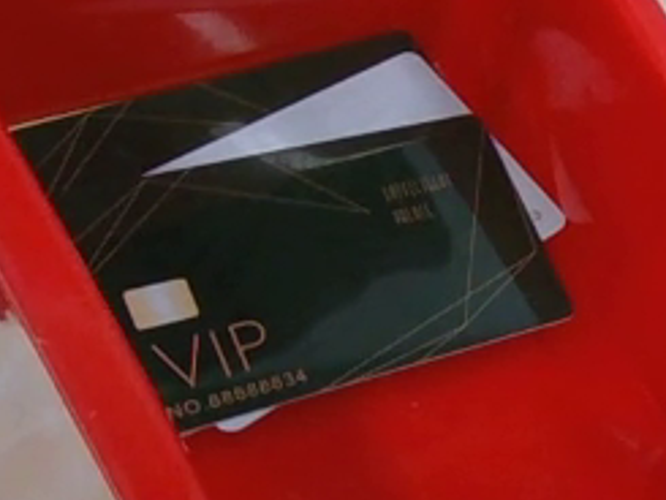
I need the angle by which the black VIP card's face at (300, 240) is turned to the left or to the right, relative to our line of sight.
2 deg right.
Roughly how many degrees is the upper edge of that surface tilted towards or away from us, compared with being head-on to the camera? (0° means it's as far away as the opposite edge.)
31 deg away.
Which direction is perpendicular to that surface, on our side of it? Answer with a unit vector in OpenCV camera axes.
(0.04, -0.51, -0.86)
